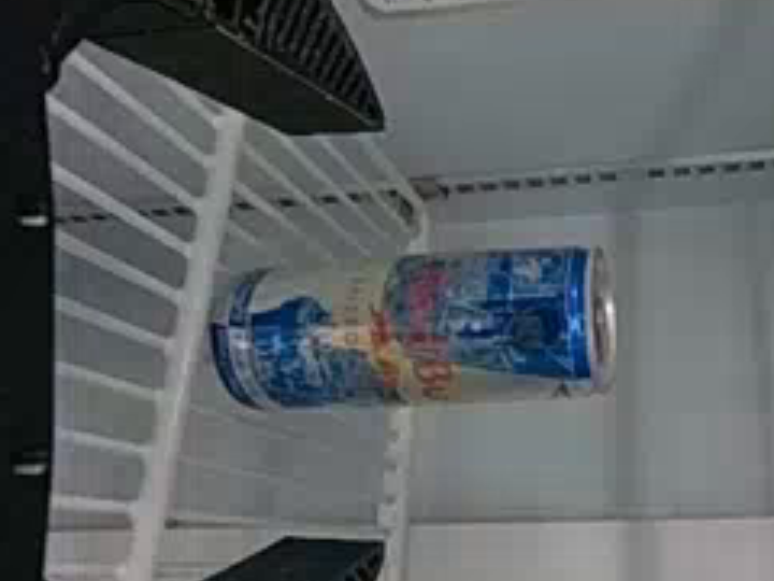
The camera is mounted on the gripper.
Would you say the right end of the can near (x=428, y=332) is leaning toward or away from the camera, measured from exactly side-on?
toward
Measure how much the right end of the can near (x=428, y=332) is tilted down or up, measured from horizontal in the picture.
5° up
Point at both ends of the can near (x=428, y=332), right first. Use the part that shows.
(x=615, y=315) and (x=211, y=352)
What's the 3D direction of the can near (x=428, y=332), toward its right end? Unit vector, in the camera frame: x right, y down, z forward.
x=0.91, y=-0.10, z=-0.41
